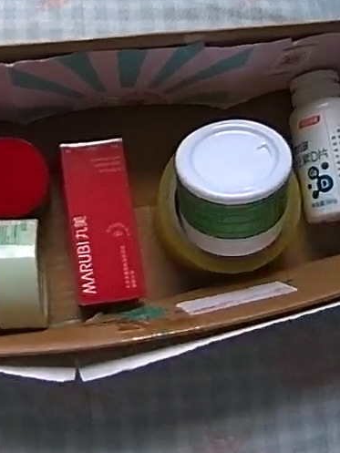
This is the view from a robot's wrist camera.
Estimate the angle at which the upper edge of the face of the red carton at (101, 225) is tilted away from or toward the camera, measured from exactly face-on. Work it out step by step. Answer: Normal (right, down, forward): (0.17, -0.15, -0.97)
Result: 9 degrees away from the camera.
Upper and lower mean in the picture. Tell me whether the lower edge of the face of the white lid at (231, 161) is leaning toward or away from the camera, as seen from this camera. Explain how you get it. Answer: Normal (right, down, forward): (-0.06, -0.64, -0.77)
Result: Toward the camera.
